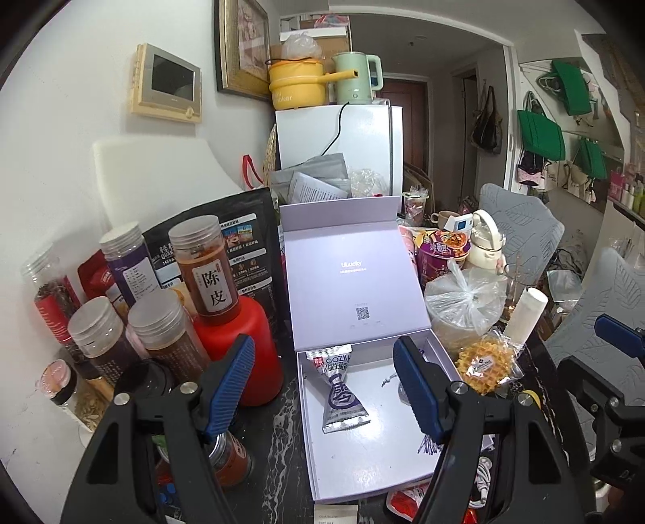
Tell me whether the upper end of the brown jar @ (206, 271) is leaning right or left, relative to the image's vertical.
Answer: Left.
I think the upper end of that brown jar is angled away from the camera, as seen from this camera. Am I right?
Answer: Nope.
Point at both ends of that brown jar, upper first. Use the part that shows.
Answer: (191, 218) and (225, 322)
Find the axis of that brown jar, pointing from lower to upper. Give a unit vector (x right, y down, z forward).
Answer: [-0.09, -0.89, -0.44]
